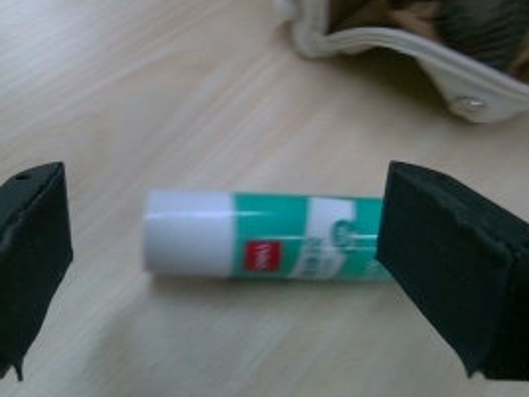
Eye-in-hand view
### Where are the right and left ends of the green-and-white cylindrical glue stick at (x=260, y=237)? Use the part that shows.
(x=388, y=242) and (x=144, y=232)

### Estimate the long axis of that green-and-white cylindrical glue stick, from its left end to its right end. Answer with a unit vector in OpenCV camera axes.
(0.98, 0.03, 0.20)

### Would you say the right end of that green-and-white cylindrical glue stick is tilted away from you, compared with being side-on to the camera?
Yes.

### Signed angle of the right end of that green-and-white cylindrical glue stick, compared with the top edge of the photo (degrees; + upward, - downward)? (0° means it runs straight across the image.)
-2

